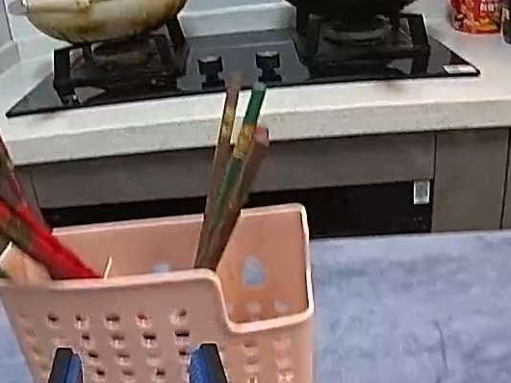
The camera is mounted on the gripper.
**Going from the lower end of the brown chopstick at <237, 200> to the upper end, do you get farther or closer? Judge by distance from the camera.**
Closer

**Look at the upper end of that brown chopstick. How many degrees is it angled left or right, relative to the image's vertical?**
24° right

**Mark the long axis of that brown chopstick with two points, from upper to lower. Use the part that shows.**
<268, 129> and <205, 271>

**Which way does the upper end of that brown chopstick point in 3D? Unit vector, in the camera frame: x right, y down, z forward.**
[0.37, -0.82, -0.43]

